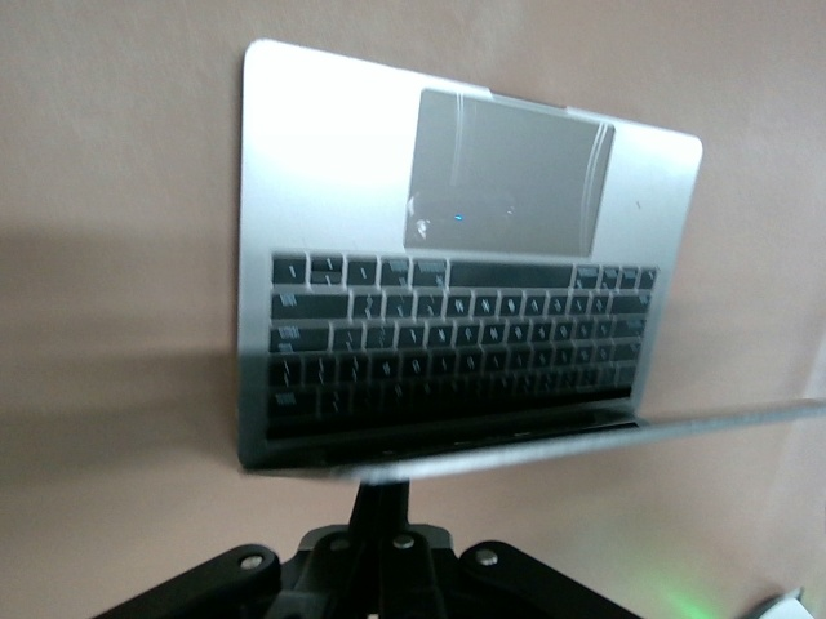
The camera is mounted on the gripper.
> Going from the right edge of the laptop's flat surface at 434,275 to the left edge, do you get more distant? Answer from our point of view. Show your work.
Normal (right, down, forward): (0.41, 0.27, -0.87)
Result: No
